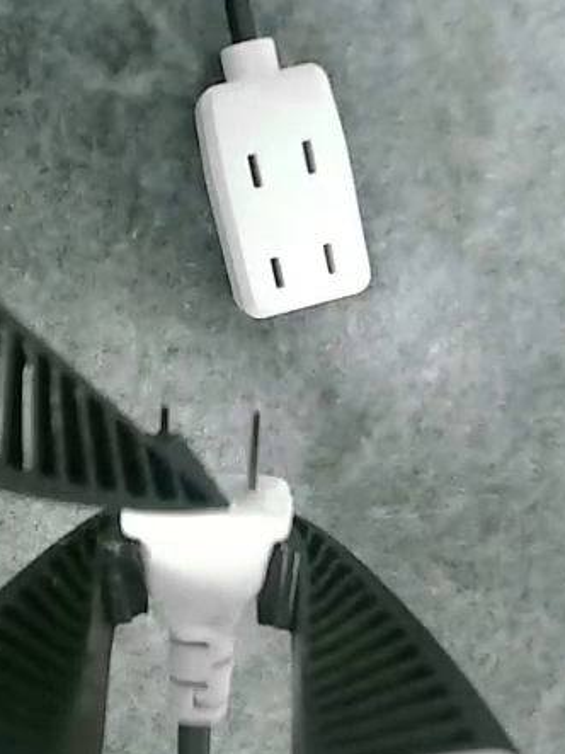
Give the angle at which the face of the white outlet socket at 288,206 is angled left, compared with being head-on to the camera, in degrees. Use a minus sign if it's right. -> -11
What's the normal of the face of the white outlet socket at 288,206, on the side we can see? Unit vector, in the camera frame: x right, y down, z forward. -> [0.18, 0.20, -0.96]
